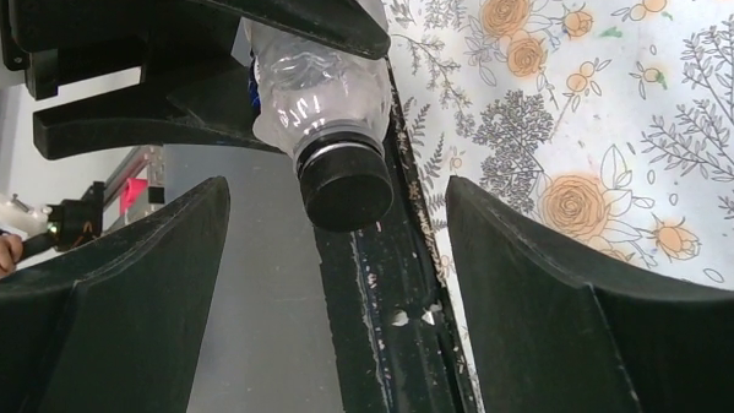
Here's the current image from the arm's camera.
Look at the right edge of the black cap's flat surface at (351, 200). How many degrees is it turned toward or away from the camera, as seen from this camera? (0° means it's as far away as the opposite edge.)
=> away from the camera by 12°
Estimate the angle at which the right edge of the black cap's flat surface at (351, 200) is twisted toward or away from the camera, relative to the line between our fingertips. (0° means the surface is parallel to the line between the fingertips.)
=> away from the camera by 9°
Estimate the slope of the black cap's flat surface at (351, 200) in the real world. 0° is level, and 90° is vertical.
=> 70°
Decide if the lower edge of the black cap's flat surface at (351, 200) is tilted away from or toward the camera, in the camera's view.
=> away from the camera
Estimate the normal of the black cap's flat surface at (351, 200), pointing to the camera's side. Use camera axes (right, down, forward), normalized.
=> x=0.19, y=0.66, z=-0.73
